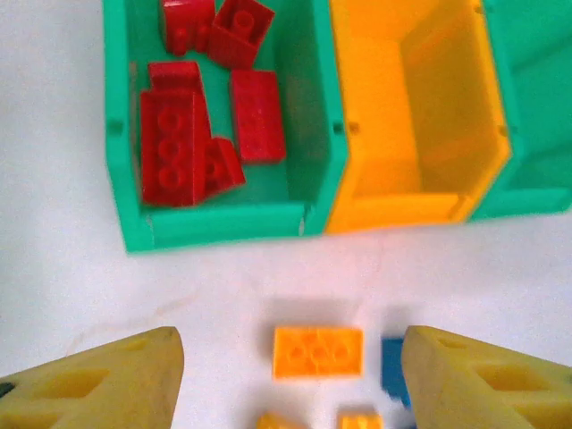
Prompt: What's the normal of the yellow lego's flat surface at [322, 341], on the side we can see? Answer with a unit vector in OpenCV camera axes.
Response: (0.32, -0.11, -0.94)

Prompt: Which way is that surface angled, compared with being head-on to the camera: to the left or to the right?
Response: right

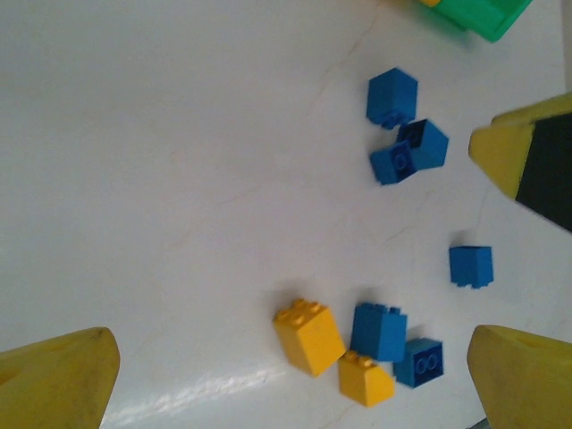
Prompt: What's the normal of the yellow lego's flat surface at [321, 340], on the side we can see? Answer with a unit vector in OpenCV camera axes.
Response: (0.55, -0.04, -0.84)

